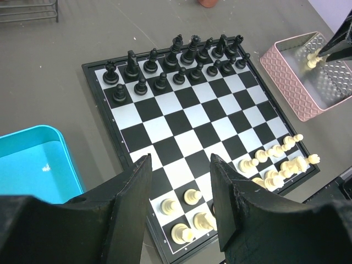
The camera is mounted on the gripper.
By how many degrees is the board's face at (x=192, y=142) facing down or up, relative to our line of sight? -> 20 degrees up.
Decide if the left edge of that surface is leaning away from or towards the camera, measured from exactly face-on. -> Towards.
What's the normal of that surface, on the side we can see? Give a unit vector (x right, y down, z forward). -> (0.27, -0.37, -0.89)
